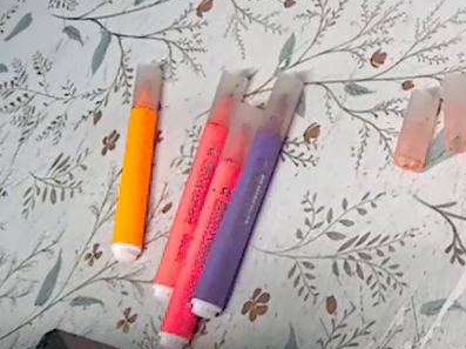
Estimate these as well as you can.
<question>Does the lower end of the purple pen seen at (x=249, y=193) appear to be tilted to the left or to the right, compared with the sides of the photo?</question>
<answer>left</answer>
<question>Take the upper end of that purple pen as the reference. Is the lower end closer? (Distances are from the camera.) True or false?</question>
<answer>true</answer>
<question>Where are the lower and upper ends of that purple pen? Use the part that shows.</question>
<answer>(x=203, y=317) and (x=294, y=74)</answer>
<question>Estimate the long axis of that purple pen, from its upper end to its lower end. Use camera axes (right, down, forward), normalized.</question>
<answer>(-0.35, 0.88, -0.32)</answer>
